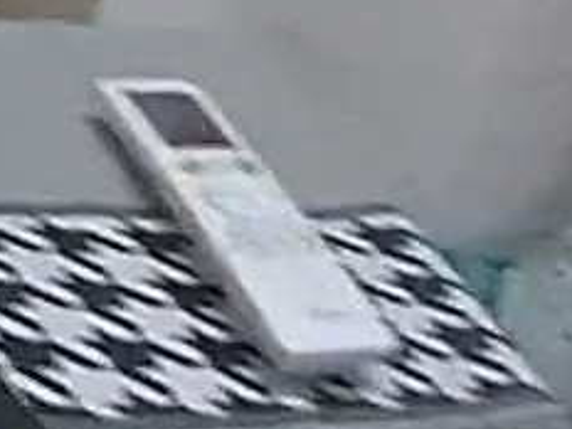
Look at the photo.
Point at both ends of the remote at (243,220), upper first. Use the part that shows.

(120,64) and (358,379)

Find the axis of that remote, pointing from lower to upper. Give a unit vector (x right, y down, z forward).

x=-0.47, y=-0.52, z=0.71

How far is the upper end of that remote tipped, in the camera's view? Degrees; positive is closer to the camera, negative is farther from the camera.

-47

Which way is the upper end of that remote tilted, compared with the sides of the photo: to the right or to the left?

Left.

